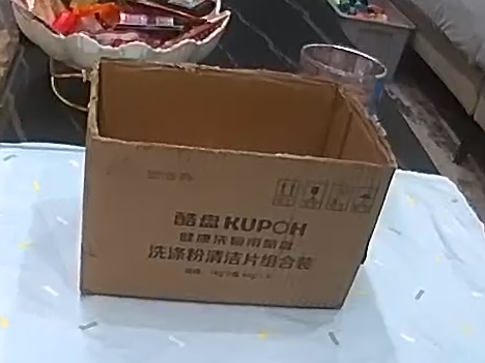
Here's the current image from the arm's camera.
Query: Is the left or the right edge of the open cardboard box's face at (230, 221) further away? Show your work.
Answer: Normal (right, down, forward): [0.13, 0.58, -0.80]
Result: Right.
